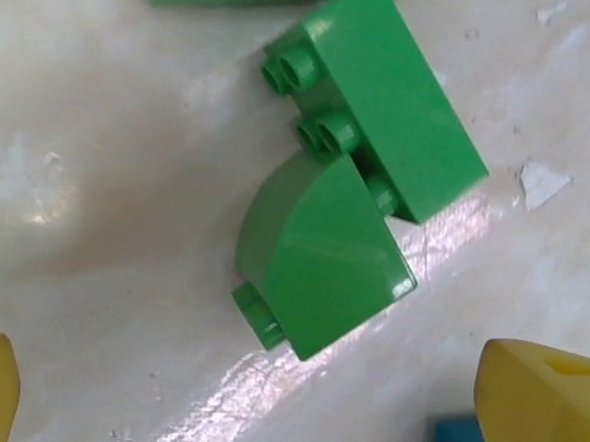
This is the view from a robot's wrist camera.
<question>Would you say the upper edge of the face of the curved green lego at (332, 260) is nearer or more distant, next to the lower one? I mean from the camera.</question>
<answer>Nearer.</answer>
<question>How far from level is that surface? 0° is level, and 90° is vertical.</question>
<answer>1 deg.</answer>
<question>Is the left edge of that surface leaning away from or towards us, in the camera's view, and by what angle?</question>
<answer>19 deg towards us.</answer>
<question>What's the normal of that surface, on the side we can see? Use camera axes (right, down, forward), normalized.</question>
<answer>(0.26, 0.12, -0.96)</answer>
